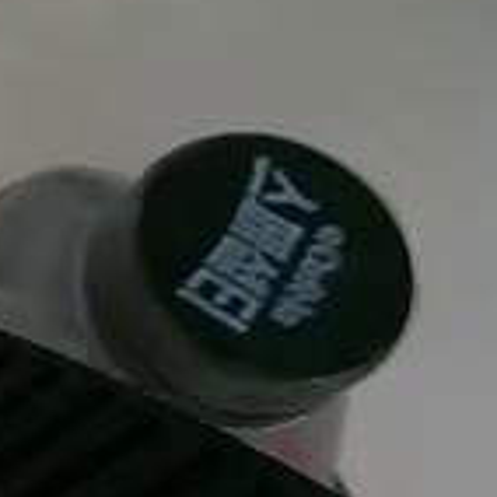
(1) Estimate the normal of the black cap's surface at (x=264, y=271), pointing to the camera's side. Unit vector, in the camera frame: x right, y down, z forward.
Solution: x=0.40, y=-0.39, z=-0.83
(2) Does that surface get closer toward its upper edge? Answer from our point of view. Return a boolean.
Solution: false
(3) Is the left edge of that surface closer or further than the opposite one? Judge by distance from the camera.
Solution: closer
